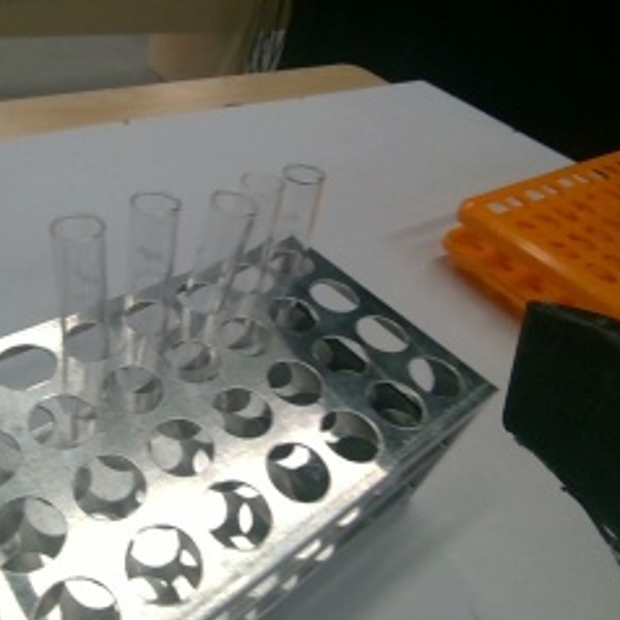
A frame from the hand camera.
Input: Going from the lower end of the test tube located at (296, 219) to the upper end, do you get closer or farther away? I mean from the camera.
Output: Closer.
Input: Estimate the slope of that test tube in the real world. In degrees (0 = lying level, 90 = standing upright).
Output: 84°.
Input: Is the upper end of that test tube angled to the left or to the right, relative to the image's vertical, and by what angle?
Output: 13° right.
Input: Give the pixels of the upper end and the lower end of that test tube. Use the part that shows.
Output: (308, 165) and (284, 272)
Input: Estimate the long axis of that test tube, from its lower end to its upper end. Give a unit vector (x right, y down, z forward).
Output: x=0.21, y=-0.75, z=-0.62
